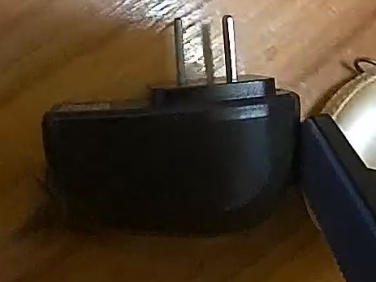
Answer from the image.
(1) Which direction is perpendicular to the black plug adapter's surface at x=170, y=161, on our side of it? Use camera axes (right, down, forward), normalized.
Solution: [0.07, 0.22, -0.97]
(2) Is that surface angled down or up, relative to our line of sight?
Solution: down
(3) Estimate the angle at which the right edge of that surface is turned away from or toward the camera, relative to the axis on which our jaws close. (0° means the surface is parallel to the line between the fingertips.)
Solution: 4 degrees toward
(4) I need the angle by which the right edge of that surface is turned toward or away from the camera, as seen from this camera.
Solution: 2 degrees away
